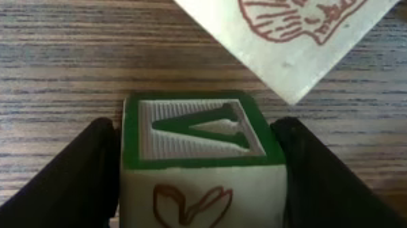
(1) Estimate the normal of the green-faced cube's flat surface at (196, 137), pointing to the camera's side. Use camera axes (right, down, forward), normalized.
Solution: x=0.02, y=-0.86, z=-0.51
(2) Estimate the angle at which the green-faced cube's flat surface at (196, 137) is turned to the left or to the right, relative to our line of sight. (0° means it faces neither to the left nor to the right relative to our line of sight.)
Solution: 2 degrees to the right.
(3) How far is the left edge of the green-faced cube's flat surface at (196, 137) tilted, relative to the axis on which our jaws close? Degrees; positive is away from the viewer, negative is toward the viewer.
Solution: -1
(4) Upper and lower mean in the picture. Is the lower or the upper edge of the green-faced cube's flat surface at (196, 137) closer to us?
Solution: The lower edge.
